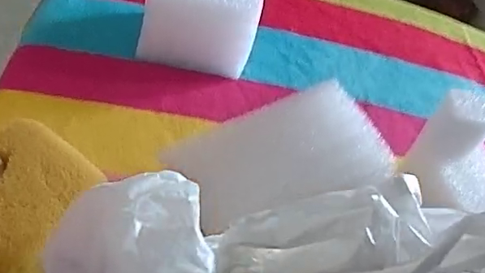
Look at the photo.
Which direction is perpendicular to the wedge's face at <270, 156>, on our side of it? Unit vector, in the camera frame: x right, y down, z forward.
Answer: [-0.12, -0.52, -0.85]
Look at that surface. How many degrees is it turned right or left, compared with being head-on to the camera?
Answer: 4 degrees left
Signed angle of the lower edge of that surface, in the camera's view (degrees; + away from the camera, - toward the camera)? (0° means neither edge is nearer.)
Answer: -29
